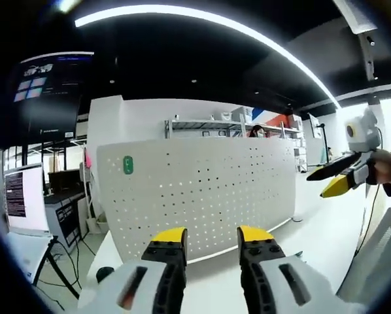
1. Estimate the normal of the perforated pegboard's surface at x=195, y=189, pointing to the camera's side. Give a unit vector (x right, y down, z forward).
(0.29, -0.06, -0.95)
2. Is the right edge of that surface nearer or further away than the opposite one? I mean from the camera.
Further away.
